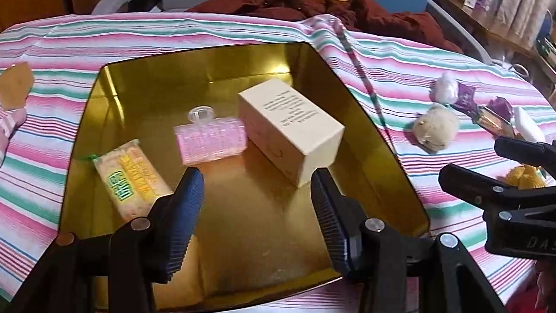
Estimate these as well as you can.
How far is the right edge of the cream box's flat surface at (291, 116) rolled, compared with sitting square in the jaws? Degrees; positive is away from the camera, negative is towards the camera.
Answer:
0
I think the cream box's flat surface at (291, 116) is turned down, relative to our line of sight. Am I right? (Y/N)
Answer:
N
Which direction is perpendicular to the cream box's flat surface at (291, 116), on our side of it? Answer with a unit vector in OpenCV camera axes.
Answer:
[0.07, -0.61, -0.79]
